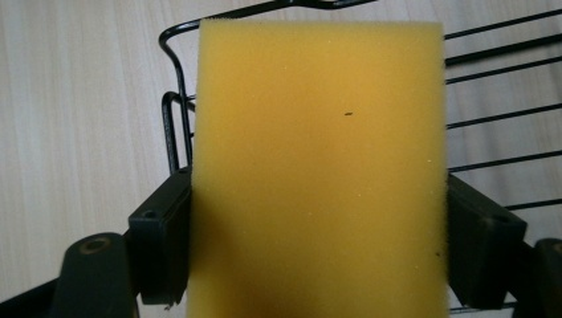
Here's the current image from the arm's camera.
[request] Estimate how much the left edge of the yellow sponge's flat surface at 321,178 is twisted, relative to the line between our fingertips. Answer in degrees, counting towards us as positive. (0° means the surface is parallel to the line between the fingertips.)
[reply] -2
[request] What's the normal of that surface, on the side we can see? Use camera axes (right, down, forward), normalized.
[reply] x=-0.03, y=-0.02, z=-1.00
